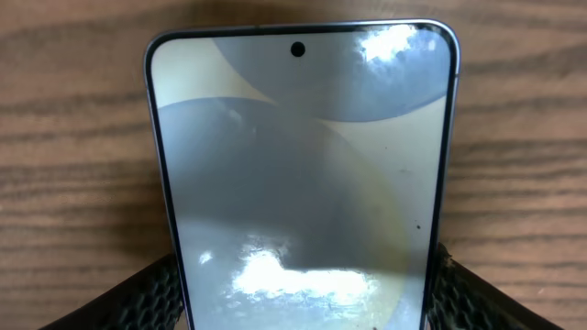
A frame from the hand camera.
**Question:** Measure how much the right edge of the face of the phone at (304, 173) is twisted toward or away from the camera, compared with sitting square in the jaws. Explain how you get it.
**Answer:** Normal (right, down, forward): x=-0.03, y=0.29, z=-0.96
Line between the fingertips: x=1.00, y=0.01, z=0.00
Result: 1° toward

